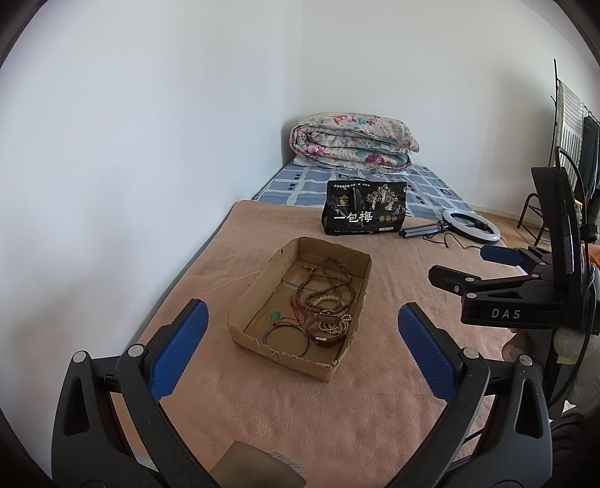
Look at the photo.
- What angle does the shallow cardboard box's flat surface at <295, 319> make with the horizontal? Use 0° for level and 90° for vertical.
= 1°
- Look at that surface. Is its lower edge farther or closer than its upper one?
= closer
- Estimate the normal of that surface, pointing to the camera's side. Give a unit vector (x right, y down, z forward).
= [0.01, -0.83, -0.56]
